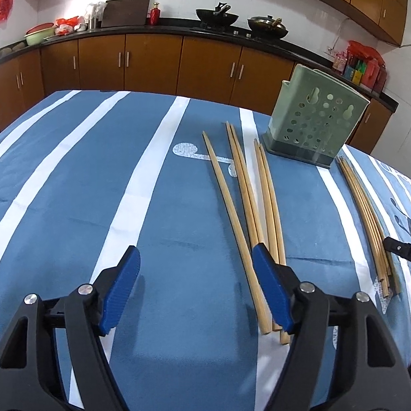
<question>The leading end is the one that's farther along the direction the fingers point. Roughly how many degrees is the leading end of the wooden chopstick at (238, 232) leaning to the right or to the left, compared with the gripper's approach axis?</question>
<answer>11° left</answer>
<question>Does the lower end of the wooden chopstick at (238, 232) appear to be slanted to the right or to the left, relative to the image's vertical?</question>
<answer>Right</answer>
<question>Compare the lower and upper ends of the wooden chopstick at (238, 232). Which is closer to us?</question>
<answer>Lower</answer>
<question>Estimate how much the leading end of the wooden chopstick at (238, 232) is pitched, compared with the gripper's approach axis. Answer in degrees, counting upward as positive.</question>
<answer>33</answer>
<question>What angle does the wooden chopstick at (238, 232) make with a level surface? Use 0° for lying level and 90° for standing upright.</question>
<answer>0°</answer>
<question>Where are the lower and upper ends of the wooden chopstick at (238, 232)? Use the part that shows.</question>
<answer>(267, 333) and (203, 131)</answer>
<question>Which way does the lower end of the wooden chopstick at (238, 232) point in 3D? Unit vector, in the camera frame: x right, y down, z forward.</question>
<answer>[0.19, 0.77, -0.61]</answer>
